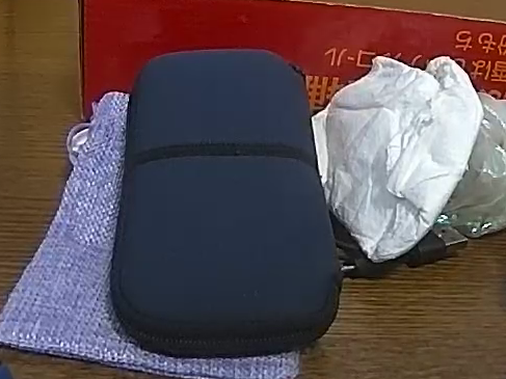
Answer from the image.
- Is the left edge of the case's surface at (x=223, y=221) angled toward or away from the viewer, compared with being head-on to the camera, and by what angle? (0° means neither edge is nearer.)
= 0 degrees
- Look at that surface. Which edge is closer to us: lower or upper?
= the lower edge
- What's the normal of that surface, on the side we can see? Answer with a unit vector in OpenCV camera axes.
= [0.02, -0.65, -0.76]
